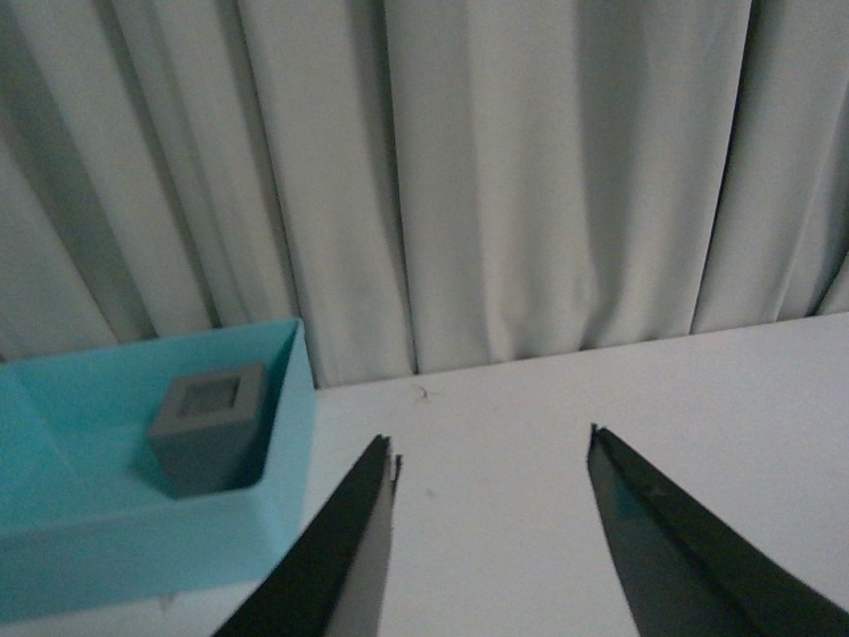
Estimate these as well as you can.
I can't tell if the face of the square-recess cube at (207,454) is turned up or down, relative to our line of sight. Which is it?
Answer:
Down
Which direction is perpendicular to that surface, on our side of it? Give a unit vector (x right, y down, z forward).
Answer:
[0.13, 0.47, -0.87]
